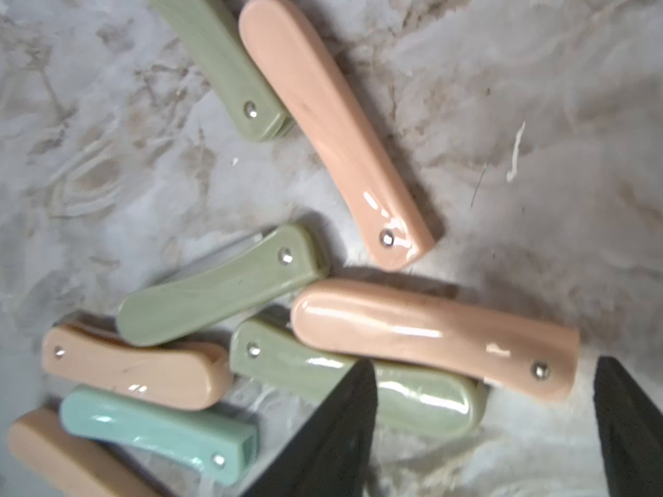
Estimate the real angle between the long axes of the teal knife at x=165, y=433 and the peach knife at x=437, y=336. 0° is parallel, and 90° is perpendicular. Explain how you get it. Ends: right x=254, y=458; left x=60, y=403
Axis, left to right (right, down, forward): [0.82, 0.15, -0.55]
Other ends: right x=577, y=369; left x=293, y=303
Other axis, left to right: [0.83, 0.19, -0.53]
Result: 3 degrees
